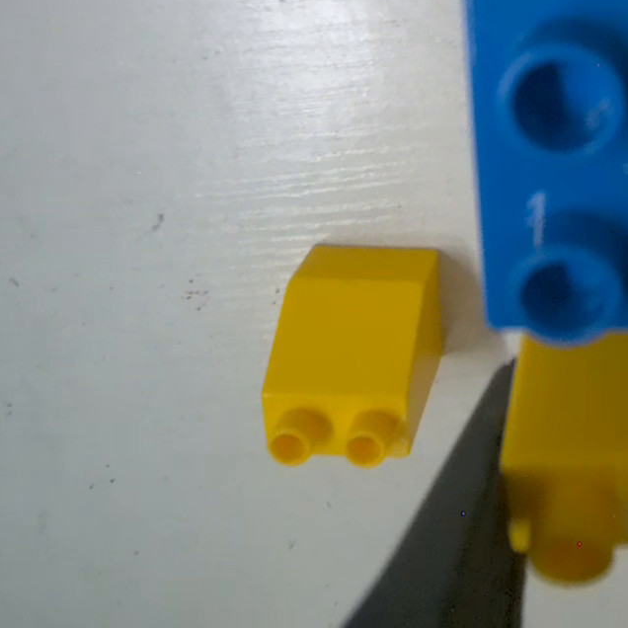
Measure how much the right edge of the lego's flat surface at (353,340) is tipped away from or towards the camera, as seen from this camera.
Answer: 15° towards.
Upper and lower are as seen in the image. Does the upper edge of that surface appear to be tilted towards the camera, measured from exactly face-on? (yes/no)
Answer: No.
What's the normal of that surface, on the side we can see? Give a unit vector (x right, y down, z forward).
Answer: x=-0.30, y=-0.25, z=-0.92
